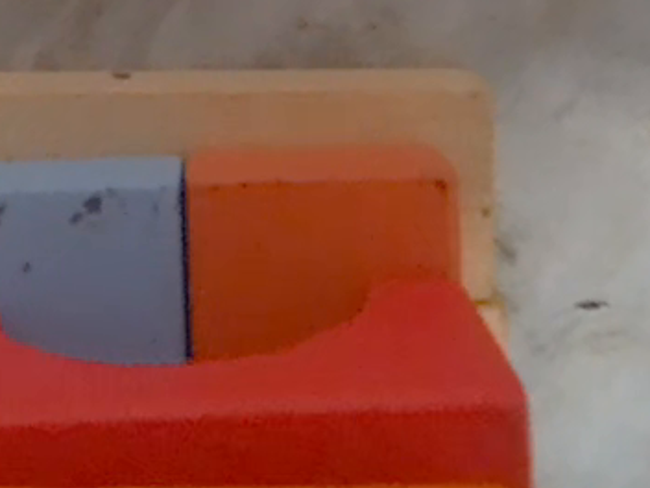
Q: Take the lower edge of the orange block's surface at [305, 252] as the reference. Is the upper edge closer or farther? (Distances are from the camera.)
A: Closer.
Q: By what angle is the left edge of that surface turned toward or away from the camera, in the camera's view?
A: 2° toward.
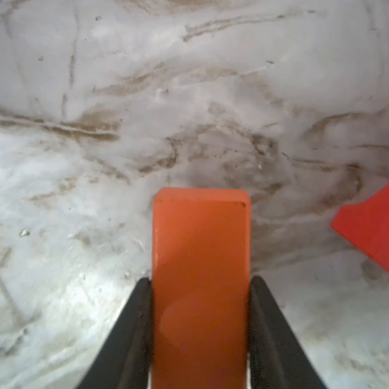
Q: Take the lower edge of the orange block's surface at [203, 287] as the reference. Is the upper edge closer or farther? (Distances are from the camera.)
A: Closer.
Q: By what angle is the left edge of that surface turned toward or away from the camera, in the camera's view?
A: 1° away.
